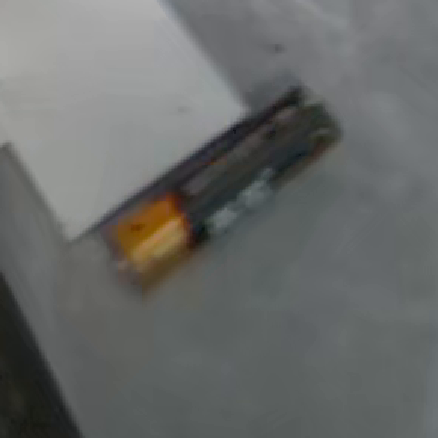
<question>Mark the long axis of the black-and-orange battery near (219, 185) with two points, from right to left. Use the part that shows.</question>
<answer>(322, 104) and (118, 266)</answer>
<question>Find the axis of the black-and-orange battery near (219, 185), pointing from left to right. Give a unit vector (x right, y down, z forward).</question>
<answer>[0.78, -0.59, 0.22]</answer>
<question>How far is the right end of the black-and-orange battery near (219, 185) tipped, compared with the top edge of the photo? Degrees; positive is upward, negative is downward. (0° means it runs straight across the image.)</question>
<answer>38</answer>
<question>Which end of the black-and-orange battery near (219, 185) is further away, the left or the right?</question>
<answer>The right end</answer>
